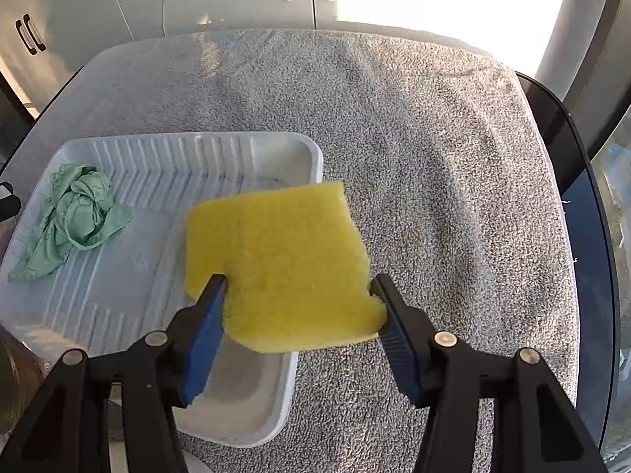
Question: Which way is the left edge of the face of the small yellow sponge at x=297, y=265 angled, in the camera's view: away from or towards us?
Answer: Away.

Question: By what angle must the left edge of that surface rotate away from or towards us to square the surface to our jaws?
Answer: Turn it towards us by 10°.

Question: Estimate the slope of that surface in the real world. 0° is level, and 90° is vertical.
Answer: 6°.

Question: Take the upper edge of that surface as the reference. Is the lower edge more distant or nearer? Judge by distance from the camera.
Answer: Nearer.

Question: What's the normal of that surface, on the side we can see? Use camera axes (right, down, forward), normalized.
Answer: [-0.12, -0.50, -0.86]

